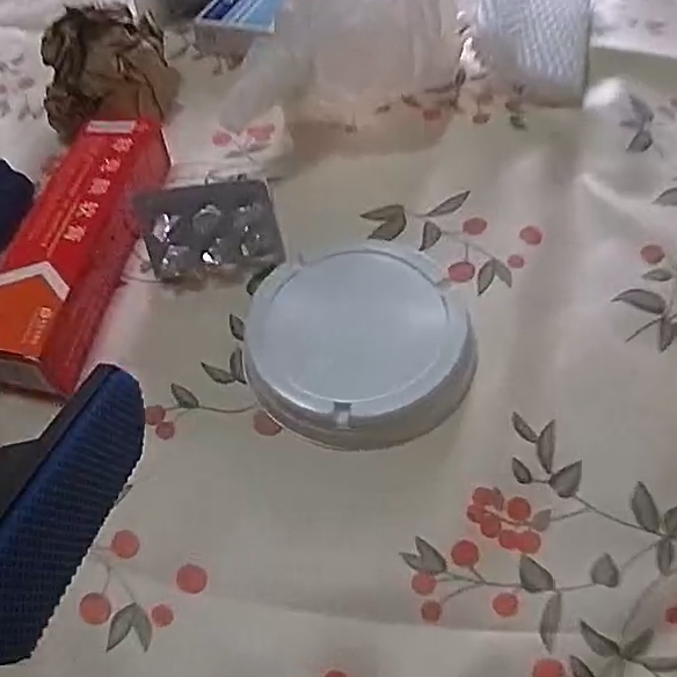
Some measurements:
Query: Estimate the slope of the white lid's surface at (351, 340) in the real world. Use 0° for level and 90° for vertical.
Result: 3°
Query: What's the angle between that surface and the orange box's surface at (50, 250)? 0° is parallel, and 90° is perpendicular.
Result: 4°
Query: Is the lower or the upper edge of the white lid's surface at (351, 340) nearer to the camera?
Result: the lower edge
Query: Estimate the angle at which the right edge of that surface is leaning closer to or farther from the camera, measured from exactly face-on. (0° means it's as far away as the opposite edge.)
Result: closer to the camera by 1°
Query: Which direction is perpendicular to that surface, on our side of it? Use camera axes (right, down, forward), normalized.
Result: (-0.03, -0.55, -0.84)
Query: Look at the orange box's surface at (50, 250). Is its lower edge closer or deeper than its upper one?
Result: closer
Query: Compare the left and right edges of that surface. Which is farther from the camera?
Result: the left edge
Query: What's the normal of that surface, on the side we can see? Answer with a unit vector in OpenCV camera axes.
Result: (-0.09, -0.56, -0.82)
